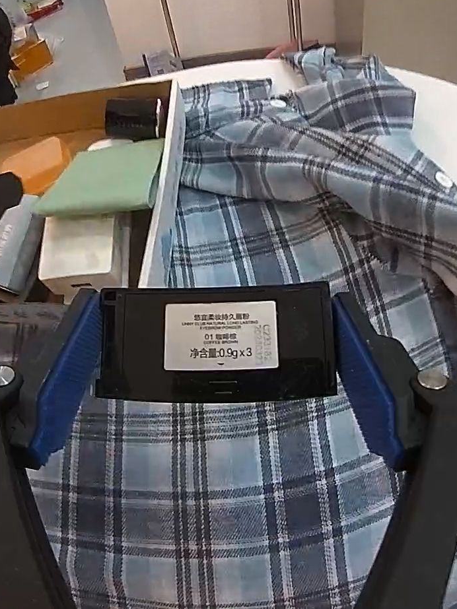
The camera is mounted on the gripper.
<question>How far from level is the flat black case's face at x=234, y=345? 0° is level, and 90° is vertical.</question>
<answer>14 degrees</answer>
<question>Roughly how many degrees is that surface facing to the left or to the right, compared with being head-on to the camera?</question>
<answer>to the left by 1 degree</answer>
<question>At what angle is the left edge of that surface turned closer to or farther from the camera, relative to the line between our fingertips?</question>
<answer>farther from the camera by 4 degrees</answer>
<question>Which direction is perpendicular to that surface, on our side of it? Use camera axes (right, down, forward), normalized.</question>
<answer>(-0.03, -0.22, -0.98)</answer>
